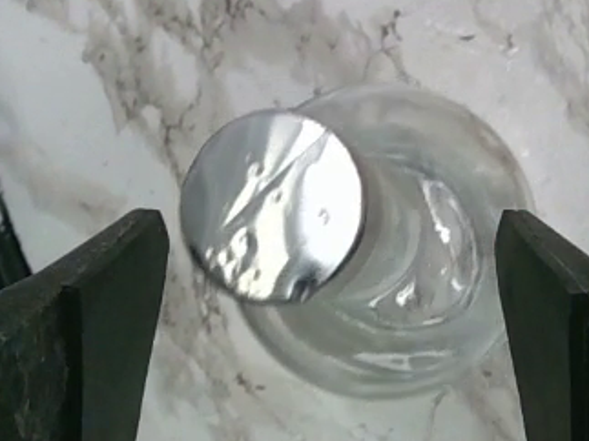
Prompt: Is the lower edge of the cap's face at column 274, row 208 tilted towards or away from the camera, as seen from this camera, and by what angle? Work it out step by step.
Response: Normal (right, down, forward): [-0.28, -0.07, -0.96]
Result: 5 deg towards the camera

